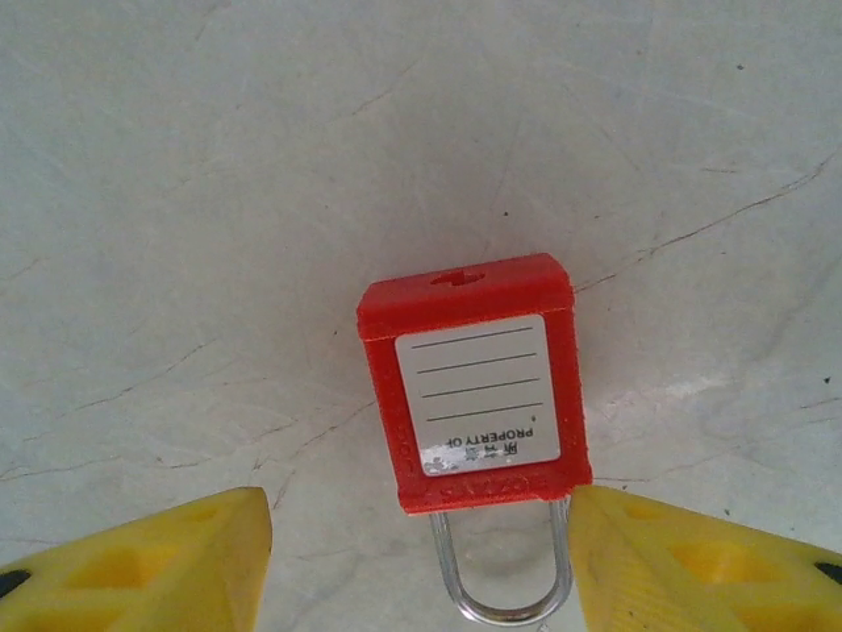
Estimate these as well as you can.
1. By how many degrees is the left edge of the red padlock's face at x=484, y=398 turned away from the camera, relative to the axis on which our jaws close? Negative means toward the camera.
4
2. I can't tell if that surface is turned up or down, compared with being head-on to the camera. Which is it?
Down.
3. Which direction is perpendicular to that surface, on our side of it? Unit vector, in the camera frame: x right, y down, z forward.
x=-0.05, y=0.31, z=-0.95
